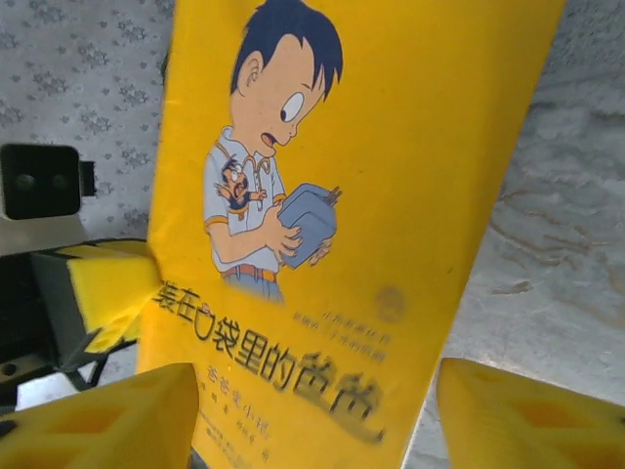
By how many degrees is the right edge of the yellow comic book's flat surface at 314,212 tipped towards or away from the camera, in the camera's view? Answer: 37 degrees towards the camera
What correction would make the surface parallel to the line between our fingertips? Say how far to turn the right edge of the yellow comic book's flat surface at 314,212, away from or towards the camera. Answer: turn it 37 degrees away from the camera
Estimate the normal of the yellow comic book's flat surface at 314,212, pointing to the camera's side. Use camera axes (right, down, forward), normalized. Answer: (-0.60, 0.03, -0.80)
